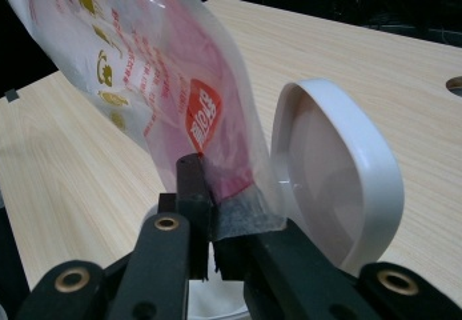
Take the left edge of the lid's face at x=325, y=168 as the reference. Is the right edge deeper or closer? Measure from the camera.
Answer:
Closer.
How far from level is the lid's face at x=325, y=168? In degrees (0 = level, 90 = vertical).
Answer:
87 degrees.
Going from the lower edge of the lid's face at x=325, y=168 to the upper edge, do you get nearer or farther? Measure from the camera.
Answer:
Nearer.
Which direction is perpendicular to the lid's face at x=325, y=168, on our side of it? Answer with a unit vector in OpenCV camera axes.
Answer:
x=-0.97, y=0.17, z=-0.16
